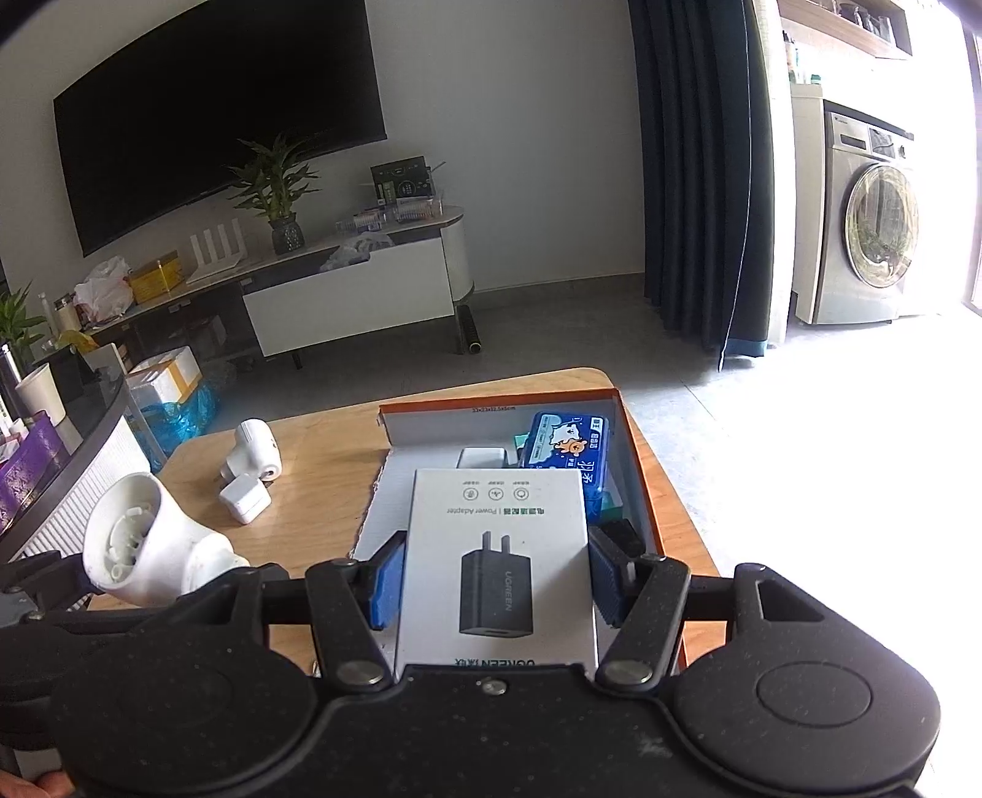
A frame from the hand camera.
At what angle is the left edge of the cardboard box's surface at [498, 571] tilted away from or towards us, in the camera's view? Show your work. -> Normal (right, down, forward): (-0.02, -0.71, -0.71)
Result: 1° away from us
